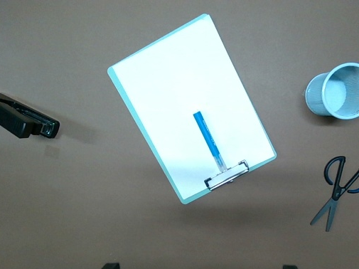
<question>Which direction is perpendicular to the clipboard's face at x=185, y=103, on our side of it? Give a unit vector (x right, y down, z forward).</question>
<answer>x=-0.15, y=0.05, z=-0.99</answer>
